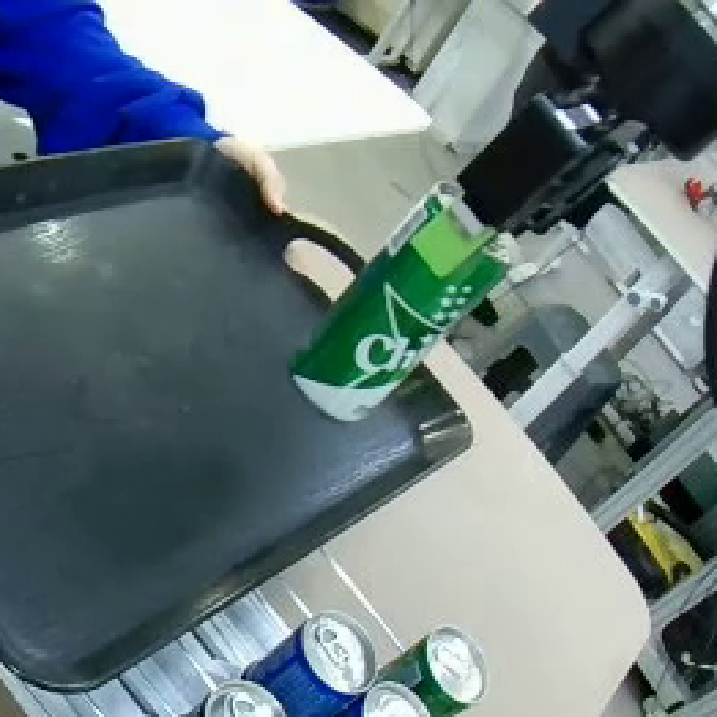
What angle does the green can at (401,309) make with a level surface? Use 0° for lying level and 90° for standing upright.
82°

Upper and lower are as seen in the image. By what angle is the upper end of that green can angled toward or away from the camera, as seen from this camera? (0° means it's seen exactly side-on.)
Toward the camera by 37°

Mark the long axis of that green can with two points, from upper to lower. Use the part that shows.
(485,213) and (316,405)

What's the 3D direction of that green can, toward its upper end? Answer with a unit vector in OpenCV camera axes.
[0.51, -0.57, -0.64]

